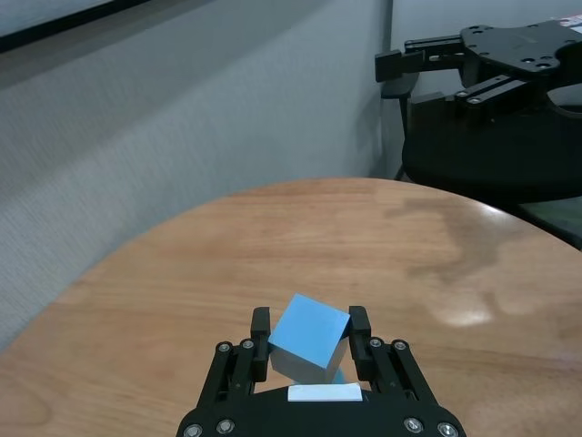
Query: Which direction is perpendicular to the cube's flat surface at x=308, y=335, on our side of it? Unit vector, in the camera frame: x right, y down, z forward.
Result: x=-0.07, y=-0.72, z=-0.69
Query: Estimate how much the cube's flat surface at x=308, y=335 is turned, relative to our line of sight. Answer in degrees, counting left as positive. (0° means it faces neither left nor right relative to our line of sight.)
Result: 2
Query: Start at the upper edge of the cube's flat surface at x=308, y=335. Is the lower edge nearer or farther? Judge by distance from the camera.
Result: nearer
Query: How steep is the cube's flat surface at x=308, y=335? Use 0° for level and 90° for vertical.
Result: 9°
